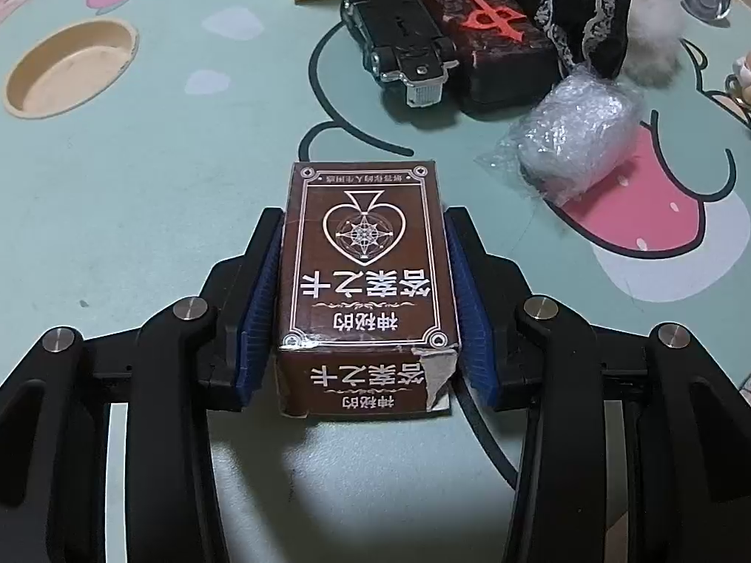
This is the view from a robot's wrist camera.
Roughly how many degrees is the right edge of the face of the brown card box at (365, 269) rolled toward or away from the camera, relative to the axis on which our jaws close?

2° toward

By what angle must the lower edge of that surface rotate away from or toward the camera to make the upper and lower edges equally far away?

turn it 31° away from the camera

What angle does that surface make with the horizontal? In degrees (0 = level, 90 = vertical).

5°

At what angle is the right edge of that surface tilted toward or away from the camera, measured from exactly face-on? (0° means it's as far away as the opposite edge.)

1° toward

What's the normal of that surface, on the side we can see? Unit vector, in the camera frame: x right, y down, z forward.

(0.00, -0.49, -0.87)

